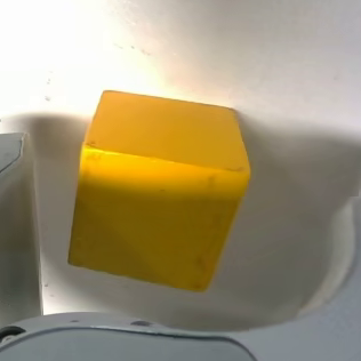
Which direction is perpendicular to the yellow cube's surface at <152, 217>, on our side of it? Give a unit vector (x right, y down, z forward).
[0.03, 0.50, -0.87]
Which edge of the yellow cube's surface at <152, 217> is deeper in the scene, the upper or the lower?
Lower.
